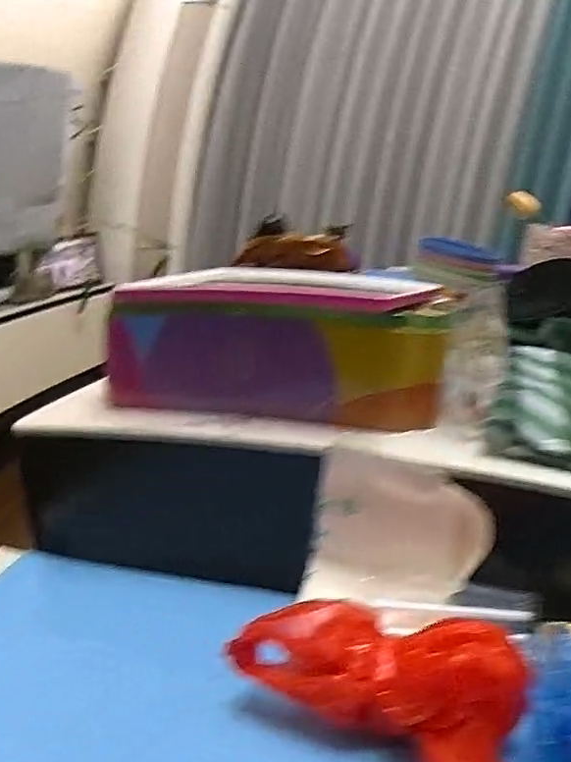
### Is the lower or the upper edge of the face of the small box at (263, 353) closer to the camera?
Upper.

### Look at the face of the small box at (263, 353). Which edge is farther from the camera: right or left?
Left.

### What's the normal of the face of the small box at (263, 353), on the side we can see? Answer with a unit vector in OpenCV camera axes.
x=-0.37, y=0.24, z=-0.90

